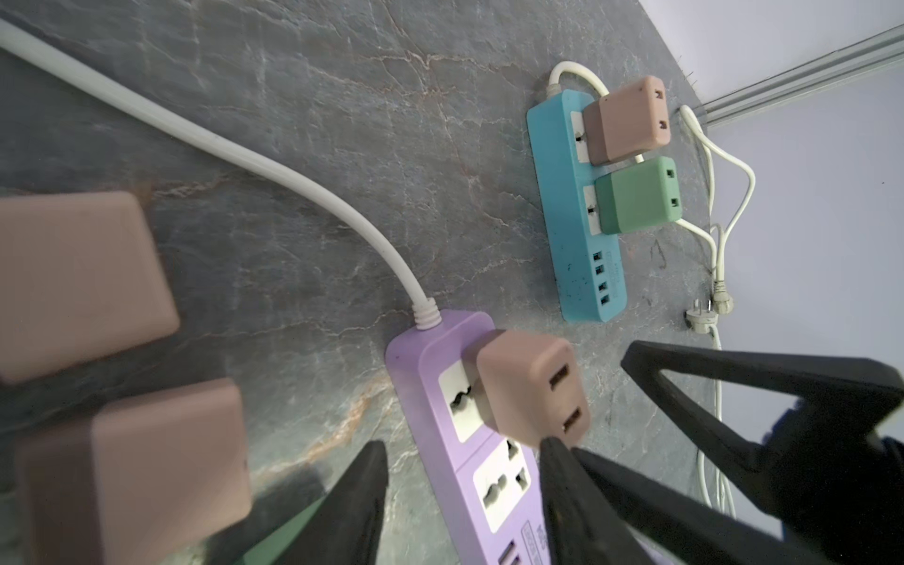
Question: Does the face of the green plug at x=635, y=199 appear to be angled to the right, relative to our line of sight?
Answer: No.

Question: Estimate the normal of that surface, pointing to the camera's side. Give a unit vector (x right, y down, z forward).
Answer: [-0.78, 0.22, -0.59]

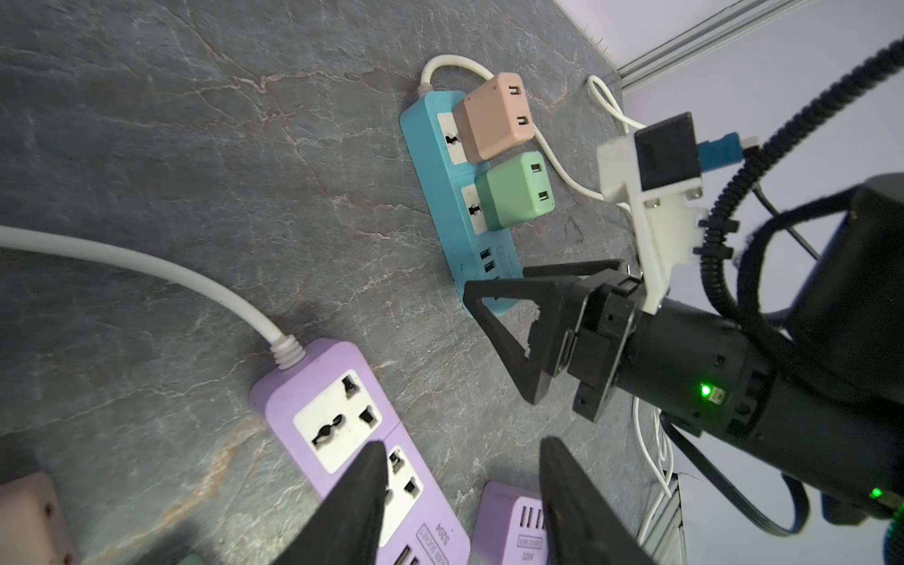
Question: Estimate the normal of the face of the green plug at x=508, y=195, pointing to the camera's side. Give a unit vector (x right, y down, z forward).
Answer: [-0.70, 0.33, -0.63]

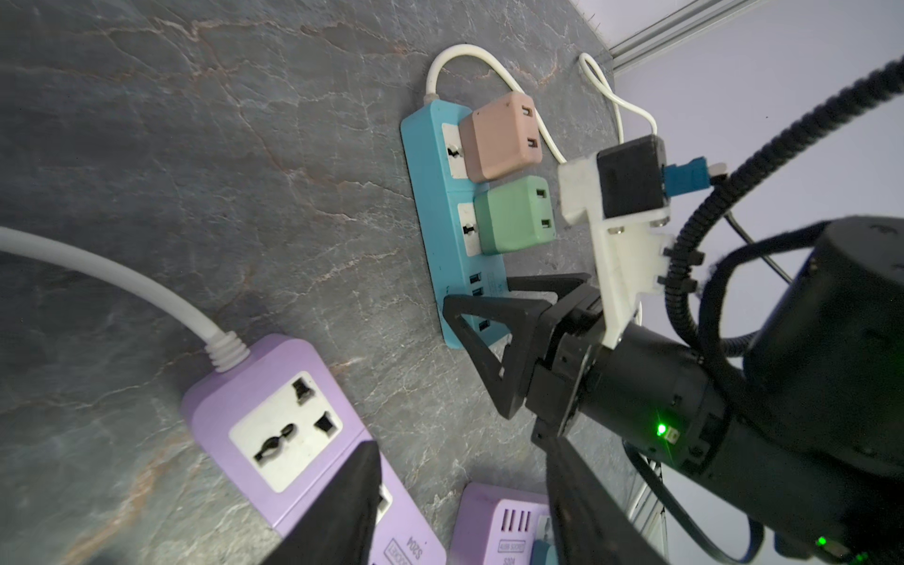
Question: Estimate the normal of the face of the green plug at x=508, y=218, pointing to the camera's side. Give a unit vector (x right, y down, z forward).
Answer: [-0.64, 0.28, -0.72]

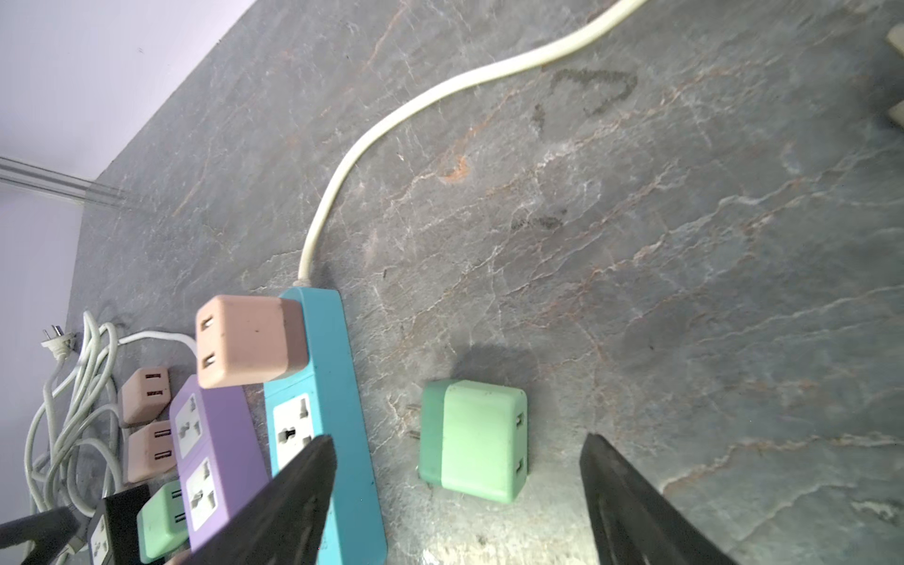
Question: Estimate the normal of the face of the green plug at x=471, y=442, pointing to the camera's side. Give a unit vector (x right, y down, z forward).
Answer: [-0.43, -0.11, -0.90]

